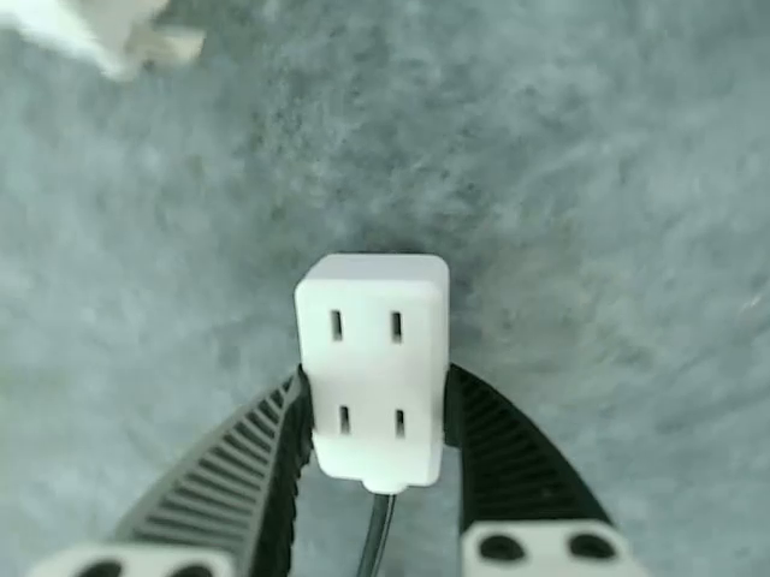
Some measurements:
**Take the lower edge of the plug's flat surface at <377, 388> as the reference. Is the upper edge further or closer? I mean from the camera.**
closer

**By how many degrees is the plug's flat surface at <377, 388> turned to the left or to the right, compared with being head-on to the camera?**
left by 11 degrees

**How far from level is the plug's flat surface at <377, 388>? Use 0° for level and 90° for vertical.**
11 degrees

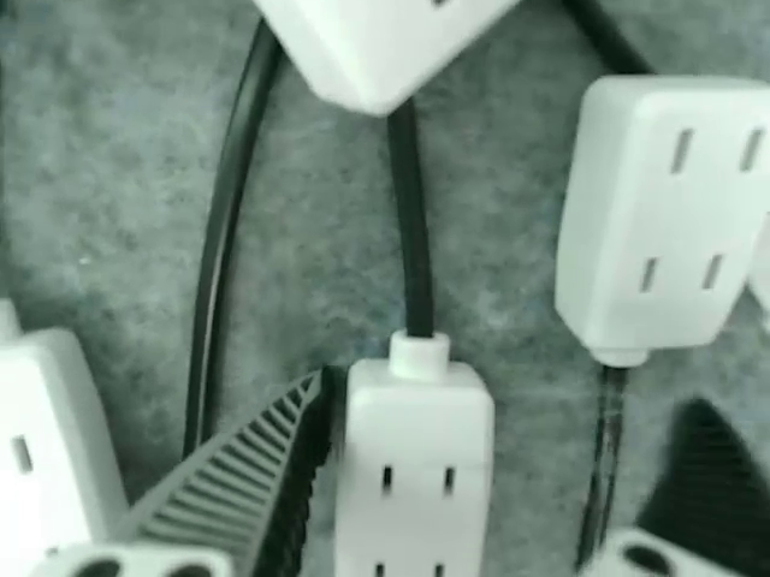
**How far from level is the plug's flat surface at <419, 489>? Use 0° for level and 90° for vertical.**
3 degrees

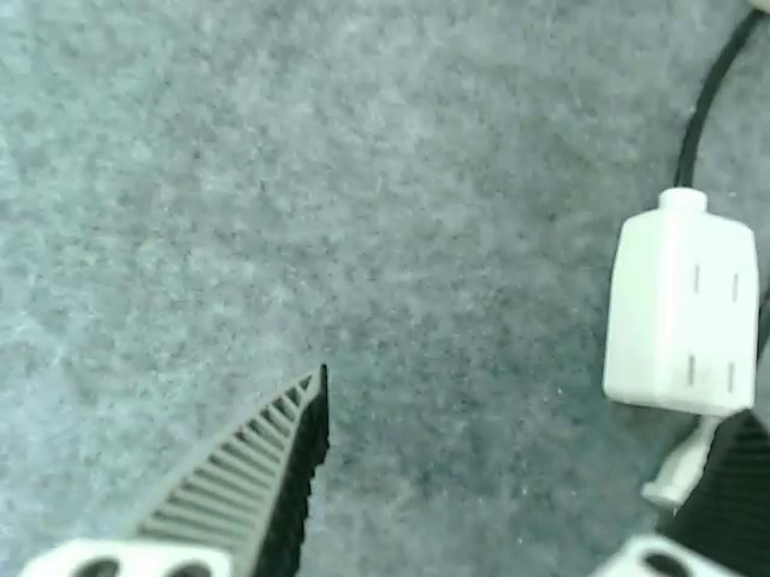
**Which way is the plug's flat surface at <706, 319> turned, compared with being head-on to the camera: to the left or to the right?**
right

